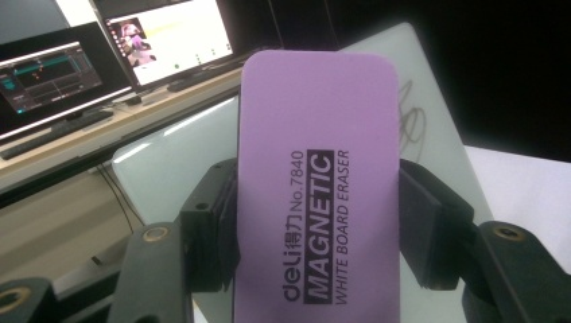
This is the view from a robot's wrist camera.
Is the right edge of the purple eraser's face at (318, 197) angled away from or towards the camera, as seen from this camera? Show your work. Normal (right, down, forward): x=0.09, y=-0.04, z=-0.99
Result: Away from the camera.
